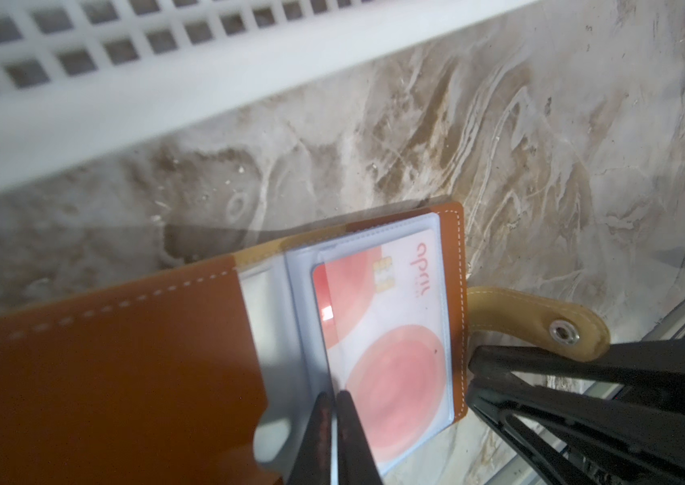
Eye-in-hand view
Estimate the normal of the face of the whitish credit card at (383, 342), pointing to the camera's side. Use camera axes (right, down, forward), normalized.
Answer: (0.47, 0.08, -0.88)
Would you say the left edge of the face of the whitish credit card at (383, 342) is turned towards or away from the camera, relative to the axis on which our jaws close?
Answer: towards the camera
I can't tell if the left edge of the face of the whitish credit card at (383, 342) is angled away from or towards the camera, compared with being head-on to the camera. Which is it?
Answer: towards the camera
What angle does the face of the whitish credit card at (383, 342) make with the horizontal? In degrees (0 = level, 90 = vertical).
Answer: 1°
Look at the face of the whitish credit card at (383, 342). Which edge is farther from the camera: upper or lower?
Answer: the lower edge
